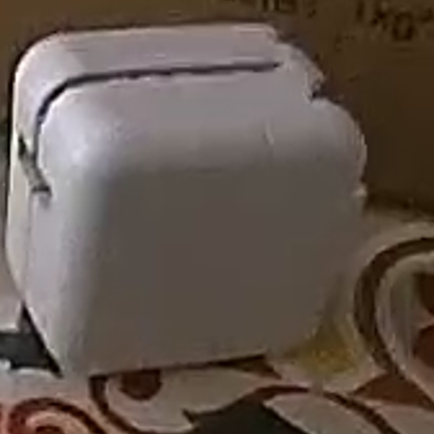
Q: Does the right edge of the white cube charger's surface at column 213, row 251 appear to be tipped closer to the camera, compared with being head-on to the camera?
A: no
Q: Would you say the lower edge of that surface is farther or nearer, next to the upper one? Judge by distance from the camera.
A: farther
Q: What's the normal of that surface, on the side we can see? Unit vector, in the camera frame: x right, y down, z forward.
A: x=0.33, y=0.64, z=-0.69
